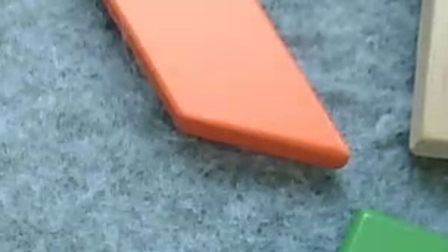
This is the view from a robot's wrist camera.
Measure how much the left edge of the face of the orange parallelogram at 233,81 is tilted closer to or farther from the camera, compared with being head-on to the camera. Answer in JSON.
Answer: {"direction": "closer", "degrees": 3}
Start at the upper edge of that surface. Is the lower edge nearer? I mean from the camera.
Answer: Yes.
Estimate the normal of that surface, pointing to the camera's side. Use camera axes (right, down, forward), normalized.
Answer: x=0.04, y=-0.40, z=-0.92
